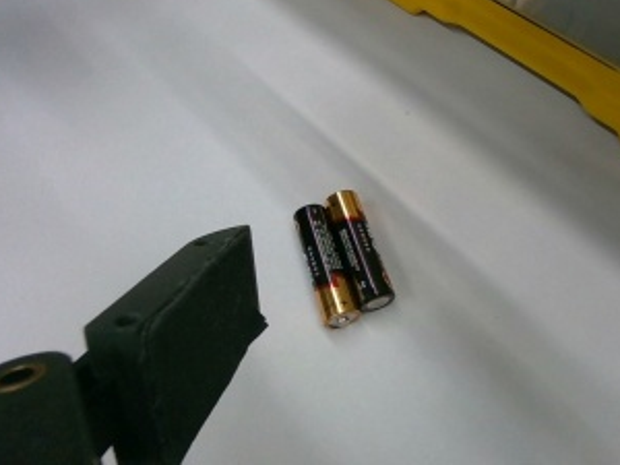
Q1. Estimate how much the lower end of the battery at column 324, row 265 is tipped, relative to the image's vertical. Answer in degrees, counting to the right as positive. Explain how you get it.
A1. Ends: lower column 344, row 326; upper column 306, row 205
Result: 17

